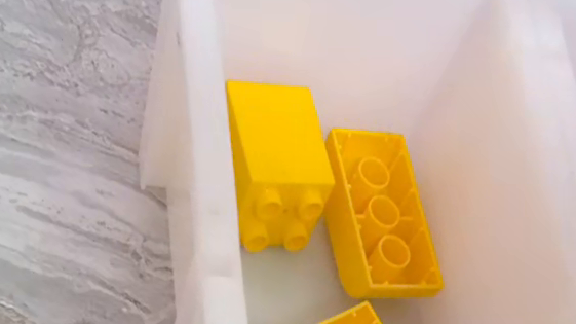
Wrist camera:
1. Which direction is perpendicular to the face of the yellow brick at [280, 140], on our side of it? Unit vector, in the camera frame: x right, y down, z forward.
(0.30, -0.64, -0.70)
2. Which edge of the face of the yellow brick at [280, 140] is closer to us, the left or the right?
Left.
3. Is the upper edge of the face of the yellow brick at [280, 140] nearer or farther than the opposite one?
Farther.
